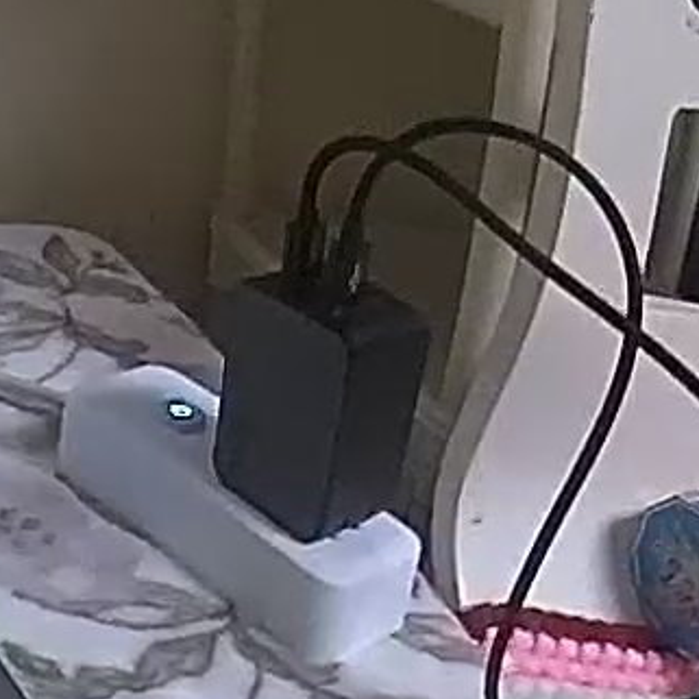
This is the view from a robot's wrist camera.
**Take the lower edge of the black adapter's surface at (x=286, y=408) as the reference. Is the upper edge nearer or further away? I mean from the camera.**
nearer

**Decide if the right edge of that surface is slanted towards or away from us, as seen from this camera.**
towards us

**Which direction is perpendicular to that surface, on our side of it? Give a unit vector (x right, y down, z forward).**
x=-0.59, y=0.24, z=-0.77

